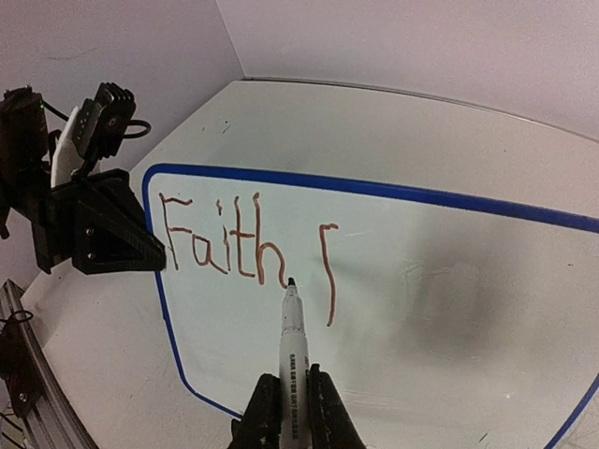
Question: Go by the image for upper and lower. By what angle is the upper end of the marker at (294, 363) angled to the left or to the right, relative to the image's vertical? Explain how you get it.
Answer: Ends: upper (294, 278); lower (294, 448)
Result: 0°

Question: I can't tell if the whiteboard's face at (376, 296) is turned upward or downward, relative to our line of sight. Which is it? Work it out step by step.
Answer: Normal (right, down, forward): [-0.42, 0.32, -0.85]
Result: downward

